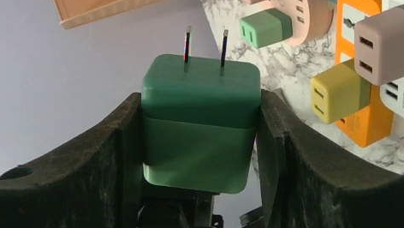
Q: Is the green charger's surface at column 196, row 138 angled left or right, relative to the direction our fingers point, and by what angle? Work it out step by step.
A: Normal (right, down, forward): (-0.07, 0.51, -0.86)
Fingers: (0.02, -0.86, 0.51)
Result: 2° left
